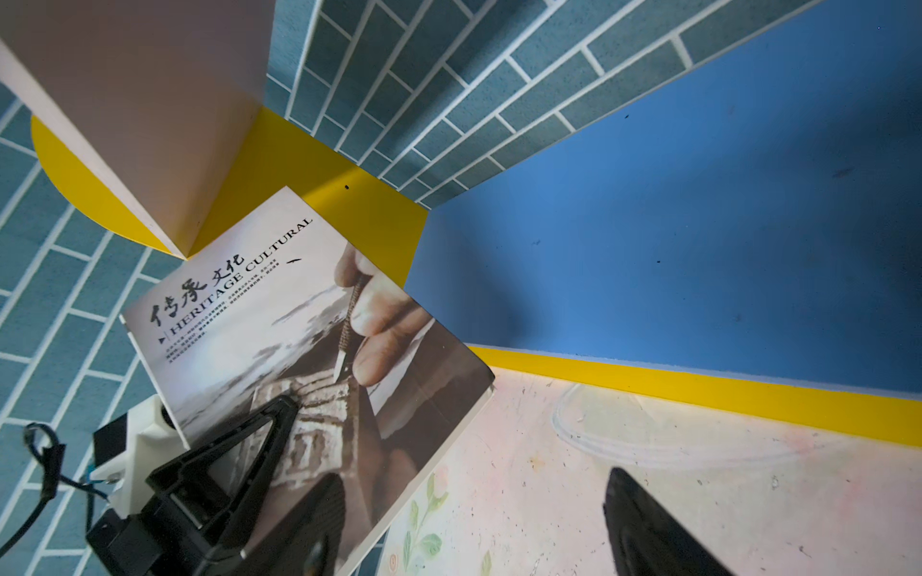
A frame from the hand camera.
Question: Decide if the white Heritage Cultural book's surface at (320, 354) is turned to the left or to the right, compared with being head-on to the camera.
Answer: To the left

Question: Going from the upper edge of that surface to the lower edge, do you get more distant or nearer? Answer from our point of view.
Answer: Nearer

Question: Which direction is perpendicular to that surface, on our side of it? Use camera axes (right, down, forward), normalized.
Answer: x=-0.13, y=-0.48, z=-0.87

